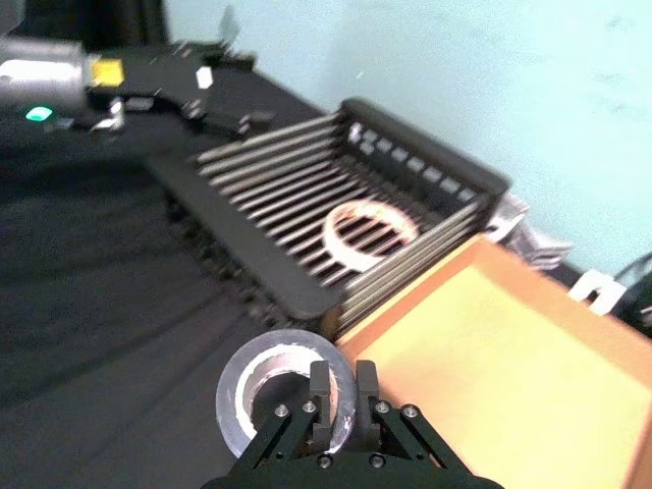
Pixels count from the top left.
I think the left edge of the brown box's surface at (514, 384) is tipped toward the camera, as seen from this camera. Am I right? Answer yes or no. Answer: yes
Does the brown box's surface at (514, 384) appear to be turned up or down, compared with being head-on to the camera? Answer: up
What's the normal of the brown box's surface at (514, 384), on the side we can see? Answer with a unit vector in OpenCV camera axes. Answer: [0.13, -0.73, -0.67]
